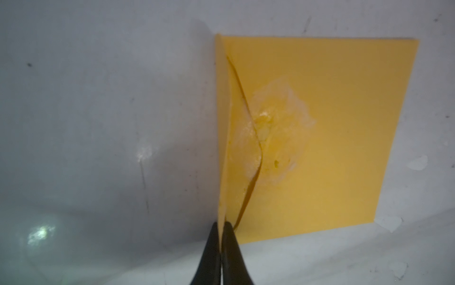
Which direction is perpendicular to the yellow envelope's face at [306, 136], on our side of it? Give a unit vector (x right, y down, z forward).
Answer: [0.19, 0.29, -0.94]
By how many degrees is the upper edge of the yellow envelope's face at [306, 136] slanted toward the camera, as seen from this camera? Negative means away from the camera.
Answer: 19
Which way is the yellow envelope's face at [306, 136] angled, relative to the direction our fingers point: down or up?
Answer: up
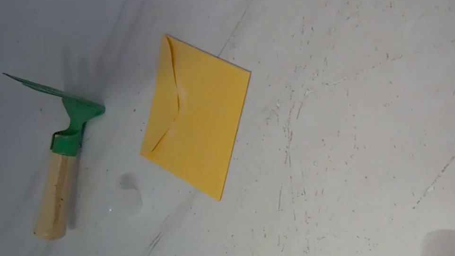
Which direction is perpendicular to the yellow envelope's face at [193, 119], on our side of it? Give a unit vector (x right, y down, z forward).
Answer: [-0.79, -0.12, -0.61]
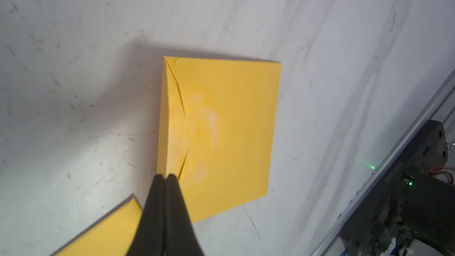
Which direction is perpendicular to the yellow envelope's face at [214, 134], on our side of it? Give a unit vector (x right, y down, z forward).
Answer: [0.68, 0.28, -0.67]
